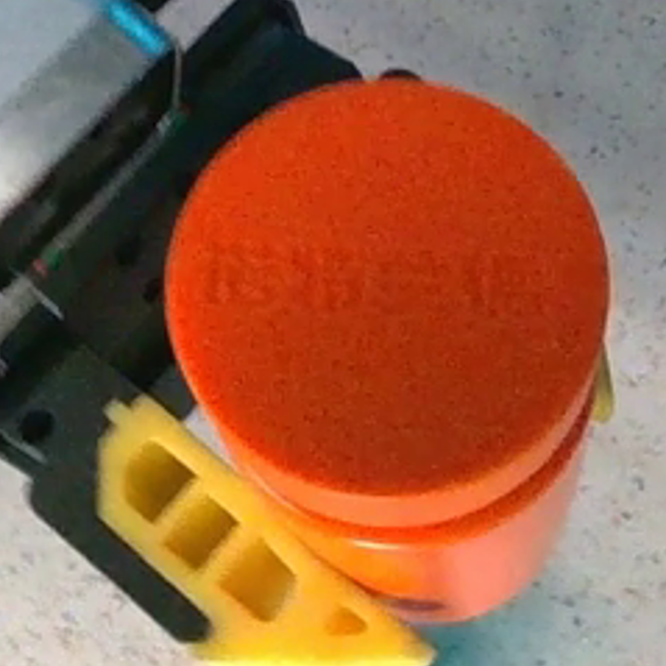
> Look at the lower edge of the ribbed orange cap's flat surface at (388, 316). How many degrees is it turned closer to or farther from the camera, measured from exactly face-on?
closer to the camera by 15 degrees
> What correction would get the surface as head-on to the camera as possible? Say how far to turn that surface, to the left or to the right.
turn it to the right by 1 degree
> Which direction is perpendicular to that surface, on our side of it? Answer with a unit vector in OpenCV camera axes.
(-0.07, -0.25, -0.97)
